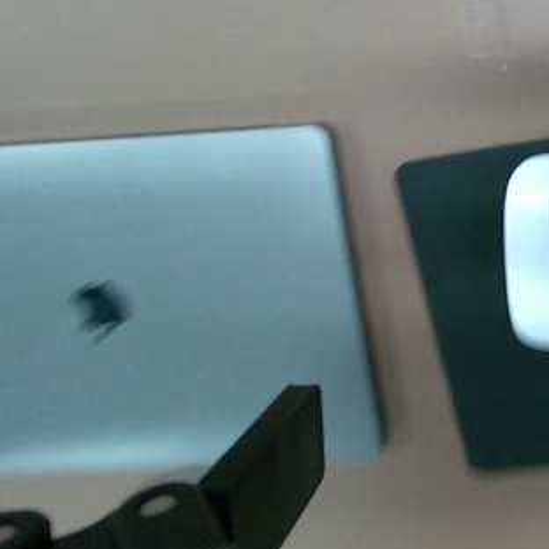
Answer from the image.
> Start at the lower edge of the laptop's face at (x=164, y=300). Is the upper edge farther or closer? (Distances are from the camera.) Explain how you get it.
Normal (right, down, forward): [-0.43, 0.41, -0.81]
Result: Closer.
